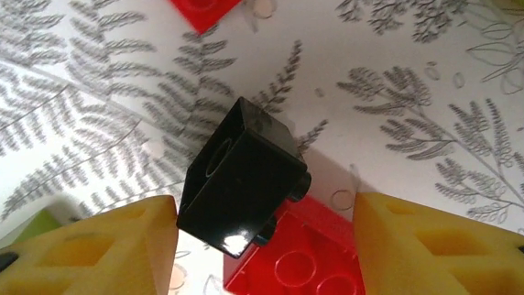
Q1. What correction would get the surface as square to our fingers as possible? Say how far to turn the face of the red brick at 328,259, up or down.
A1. turn it 19° down

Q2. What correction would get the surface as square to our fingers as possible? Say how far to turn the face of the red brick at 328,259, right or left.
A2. turn it 10° left

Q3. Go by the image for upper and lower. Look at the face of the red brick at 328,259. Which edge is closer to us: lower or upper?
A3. upper

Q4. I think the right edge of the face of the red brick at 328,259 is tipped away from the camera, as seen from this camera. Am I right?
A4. yes

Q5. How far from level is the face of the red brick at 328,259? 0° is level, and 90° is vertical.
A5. 6°

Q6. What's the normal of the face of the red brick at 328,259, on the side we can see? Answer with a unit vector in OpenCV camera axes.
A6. x=0.16, y=0.29, z=-0.94

